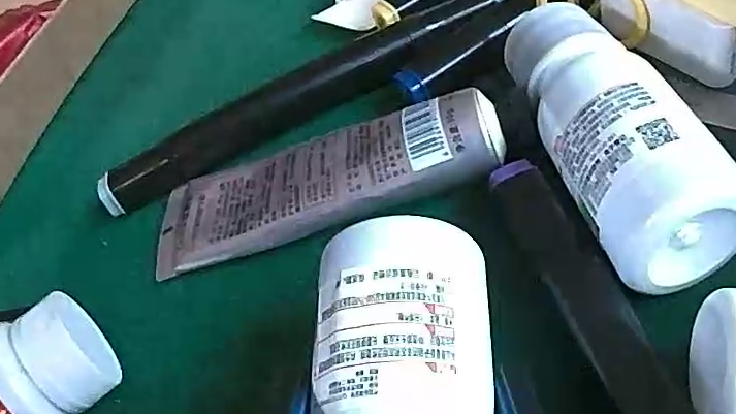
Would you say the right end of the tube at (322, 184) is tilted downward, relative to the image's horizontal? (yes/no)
no
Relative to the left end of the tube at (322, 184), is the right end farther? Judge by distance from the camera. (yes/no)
no
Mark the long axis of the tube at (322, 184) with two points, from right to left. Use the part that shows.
(501, 126) and (144, 245)
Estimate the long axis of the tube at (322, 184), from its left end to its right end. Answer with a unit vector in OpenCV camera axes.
[0.90, -0.28, -0.35]
